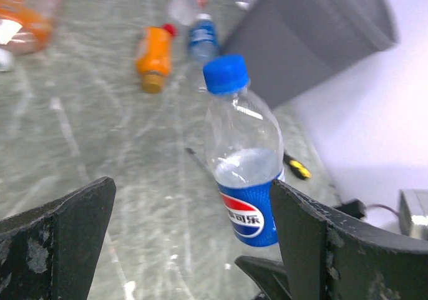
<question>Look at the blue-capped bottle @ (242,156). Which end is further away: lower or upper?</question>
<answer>Lower</answer>
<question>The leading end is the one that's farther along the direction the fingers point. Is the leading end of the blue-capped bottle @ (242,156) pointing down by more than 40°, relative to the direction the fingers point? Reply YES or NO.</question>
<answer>NO</answer>
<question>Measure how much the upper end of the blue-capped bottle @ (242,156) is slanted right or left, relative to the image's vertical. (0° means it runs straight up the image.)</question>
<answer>Left by 9°</answer>
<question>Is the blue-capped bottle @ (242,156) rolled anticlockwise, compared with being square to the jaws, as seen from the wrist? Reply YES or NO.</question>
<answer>YES</answer>
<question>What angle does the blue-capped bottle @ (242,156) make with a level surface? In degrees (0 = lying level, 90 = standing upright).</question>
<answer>31°</answer>
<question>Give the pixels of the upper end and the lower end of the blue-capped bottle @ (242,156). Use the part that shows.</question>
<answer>(226,55) and (258,260)</answer>
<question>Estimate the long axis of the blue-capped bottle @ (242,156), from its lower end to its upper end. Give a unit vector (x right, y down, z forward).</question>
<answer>(-0.18, -0.89, -0.42)</answer>
